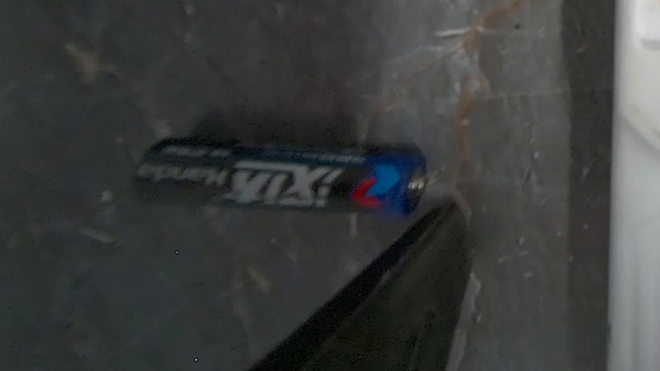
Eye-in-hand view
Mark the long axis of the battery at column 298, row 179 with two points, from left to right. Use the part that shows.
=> column 135, row 171 and column 425, row 186
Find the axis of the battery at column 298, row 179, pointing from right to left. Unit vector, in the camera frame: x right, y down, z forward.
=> (-0.90, -0.16, 0.41)
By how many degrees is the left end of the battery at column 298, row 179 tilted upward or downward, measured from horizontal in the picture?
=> 3° upward.
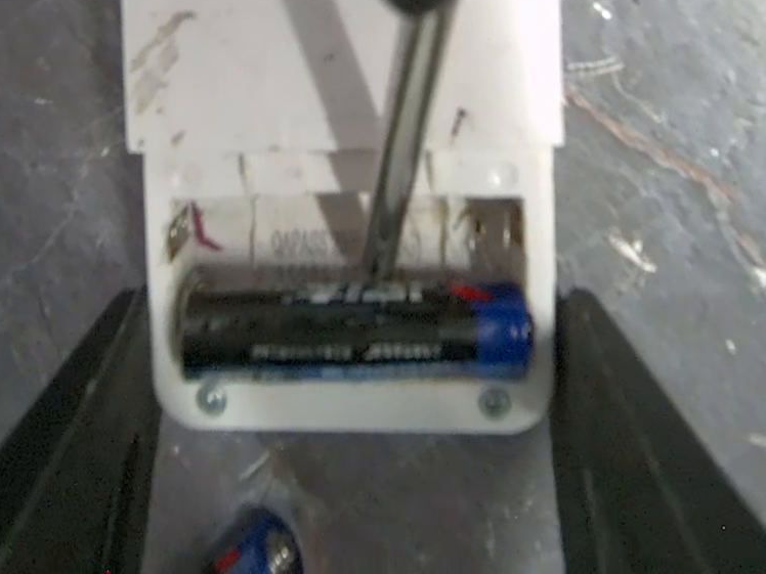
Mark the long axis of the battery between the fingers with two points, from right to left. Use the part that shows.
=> column 532, row 329 and column 178, row 332
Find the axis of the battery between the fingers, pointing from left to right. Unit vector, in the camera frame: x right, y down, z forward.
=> (1.00, -0.02, -0.05)
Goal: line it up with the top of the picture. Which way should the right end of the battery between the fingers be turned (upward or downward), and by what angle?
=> Turn it 1° downward.
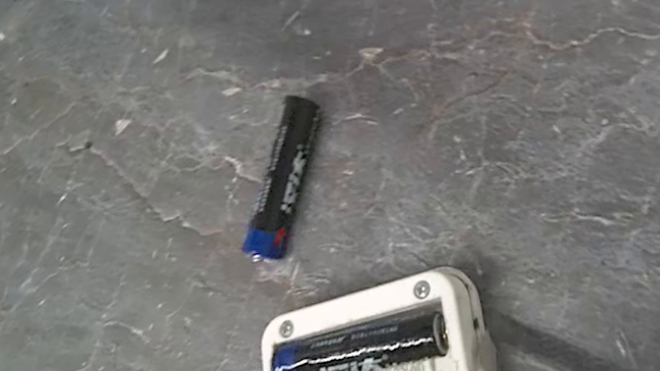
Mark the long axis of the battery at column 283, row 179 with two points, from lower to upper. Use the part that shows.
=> column 260, row 260 and column 306, row 98
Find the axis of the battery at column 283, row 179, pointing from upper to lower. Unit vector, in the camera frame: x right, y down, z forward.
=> (-0.26, 0.93, -0.24)
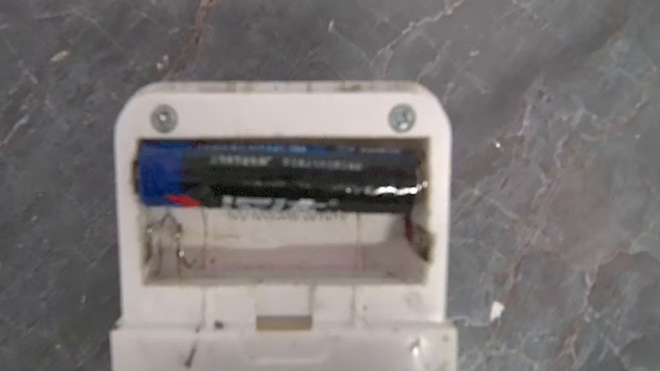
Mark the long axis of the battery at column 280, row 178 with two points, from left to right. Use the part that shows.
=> column 135, row 172 and column 426, row 185
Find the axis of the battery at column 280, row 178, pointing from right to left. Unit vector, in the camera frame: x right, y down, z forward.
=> (-0.99, -0.04, -0.12)
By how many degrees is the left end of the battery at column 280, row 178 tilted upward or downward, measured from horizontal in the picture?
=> 2° upward.
